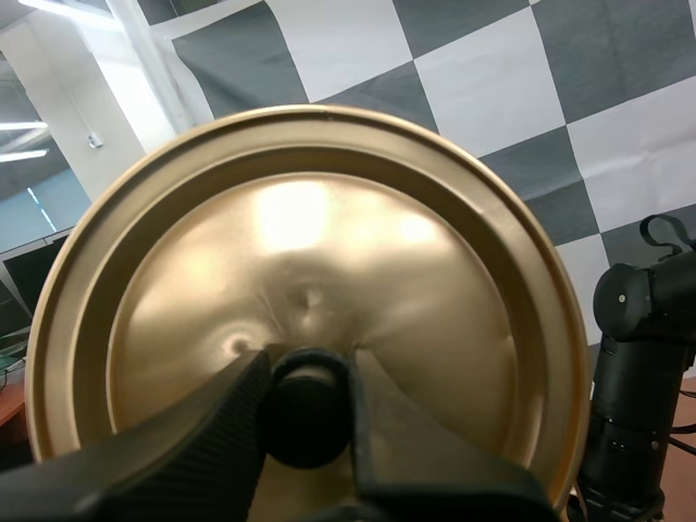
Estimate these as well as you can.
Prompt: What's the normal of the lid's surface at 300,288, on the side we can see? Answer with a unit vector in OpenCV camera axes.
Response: x=0.01, y=-0.05, z=-1.00

